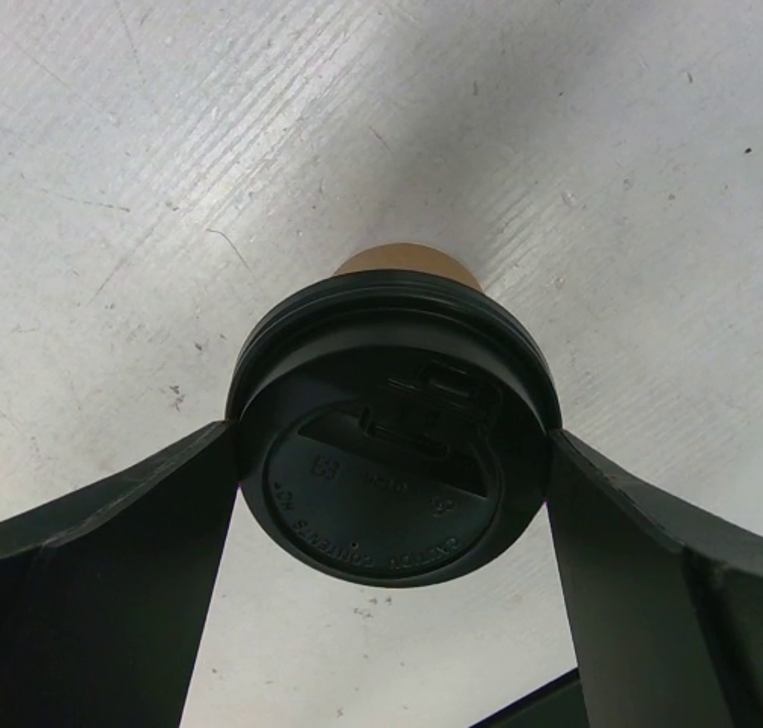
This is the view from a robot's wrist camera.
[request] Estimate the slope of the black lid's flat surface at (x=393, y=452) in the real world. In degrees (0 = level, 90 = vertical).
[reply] 4 degrees.
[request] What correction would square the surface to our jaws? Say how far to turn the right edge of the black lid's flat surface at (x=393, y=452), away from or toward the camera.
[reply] Turn it away from the camera by 2 degrees.
